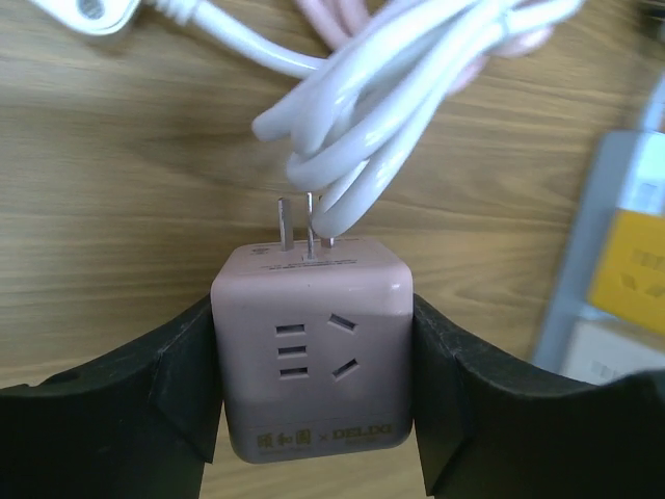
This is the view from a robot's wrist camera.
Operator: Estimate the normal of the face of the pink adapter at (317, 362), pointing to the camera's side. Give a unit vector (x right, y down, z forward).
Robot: x=0.10, y=0.17, z=-0.98
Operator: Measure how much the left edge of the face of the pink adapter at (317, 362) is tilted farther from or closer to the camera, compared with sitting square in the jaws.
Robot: 6° closer
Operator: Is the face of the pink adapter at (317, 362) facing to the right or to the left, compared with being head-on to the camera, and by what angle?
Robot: 4° right
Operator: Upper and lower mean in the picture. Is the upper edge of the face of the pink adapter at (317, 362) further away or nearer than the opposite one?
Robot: nearer
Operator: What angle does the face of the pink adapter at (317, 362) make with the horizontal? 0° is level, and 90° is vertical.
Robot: 22°
